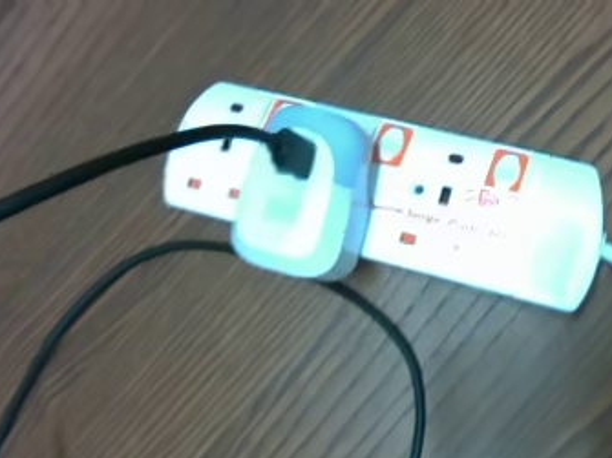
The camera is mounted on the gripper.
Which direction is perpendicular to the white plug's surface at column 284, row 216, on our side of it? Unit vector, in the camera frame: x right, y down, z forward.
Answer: (-0.37, -0.02, -0.93)
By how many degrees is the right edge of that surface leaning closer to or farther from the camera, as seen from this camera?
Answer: closer to the camera by 24 deg
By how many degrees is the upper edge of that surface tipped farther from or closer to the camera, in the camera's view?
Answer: farther from the camera by 3 deg
